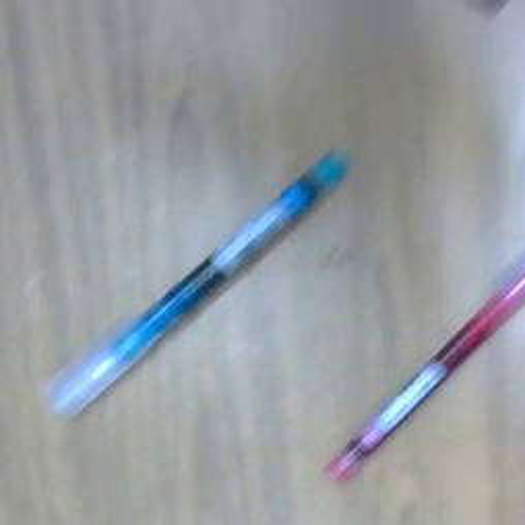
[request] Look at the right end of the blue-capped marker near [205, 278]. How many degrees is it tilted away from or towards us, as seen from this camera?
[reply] 7° towards
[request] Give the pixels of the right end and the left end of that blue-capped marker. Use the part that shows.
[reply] [347, 159] and [52, 408]
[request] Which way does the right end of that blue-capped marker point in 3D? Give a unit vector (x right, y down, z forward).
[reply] (0.73, -0.67, -0.07)
